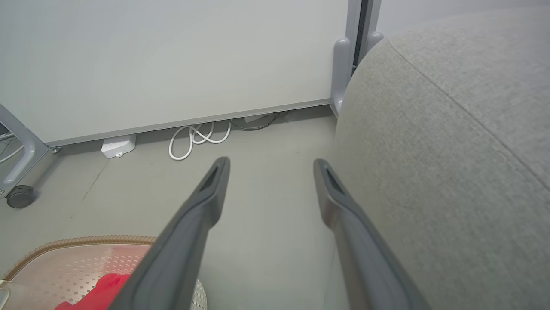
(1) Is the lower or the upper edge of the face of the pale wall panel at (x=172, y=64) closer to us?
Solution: Upper.
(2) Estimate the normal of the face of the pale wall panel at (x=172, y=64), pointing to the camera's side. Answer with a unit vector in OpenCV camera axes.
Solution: (0.08, 0.72, -0.69)
